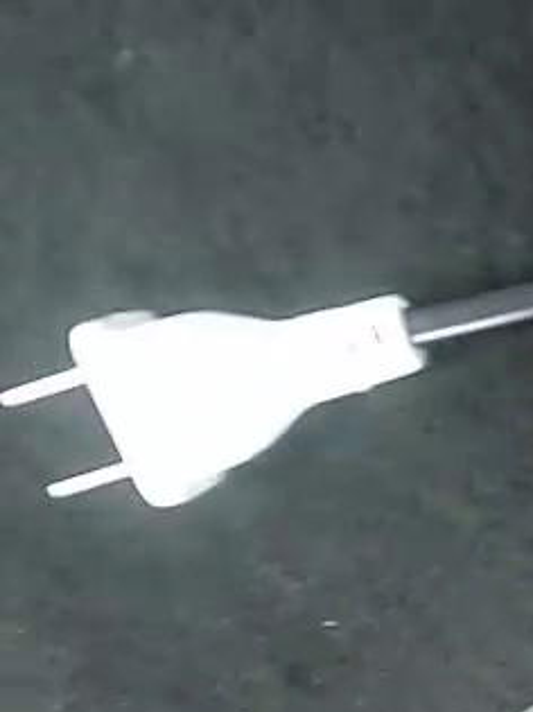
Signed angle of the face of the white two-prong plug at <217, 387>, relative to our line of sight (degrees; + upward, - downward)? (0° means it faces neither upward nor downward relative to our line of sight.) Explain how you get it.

Normal (right, down, forward): x=-0.43, y=0.22, z=-0.88
Result: -16

